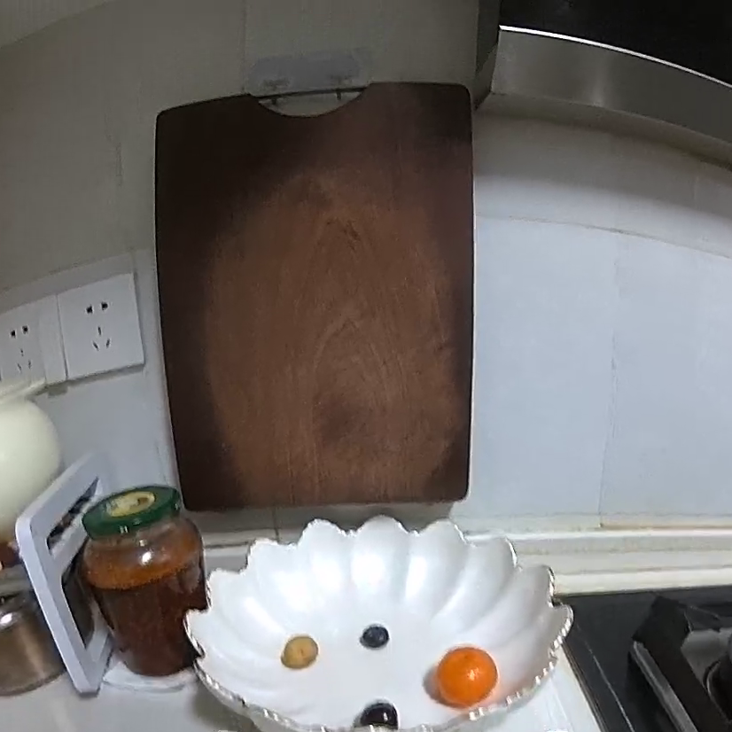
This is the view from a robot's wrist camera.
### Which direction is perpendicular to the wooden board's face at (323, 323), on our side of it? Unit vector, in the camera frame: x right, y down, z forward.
[-0.01, 0.12, -0.99]

